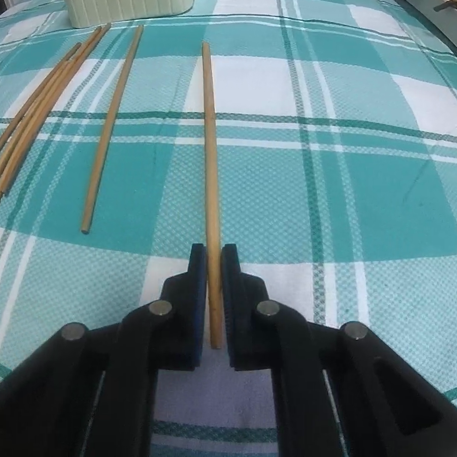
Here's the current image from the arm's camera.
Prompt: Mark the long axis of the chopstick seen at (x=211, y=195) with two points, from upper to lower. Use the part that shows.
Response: (x=207, y=41) and (x=216, y=348)

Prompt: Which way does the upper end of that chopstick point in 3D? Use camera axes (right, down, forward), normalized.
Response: x=-0.06, y=-0.90, z=0.44

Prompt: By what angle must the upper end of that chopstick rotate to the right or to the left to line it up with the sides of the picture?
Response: turn it right by 2 deg

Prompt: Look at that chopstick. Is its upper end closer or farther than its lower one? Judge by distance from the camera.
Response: farther

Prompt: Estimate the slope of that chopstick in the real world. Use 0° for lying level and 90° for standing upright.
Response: 1 deg

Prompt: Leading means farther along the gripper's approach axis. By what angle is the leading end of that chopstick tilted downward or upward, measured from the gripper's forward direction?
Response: up by 39 deg

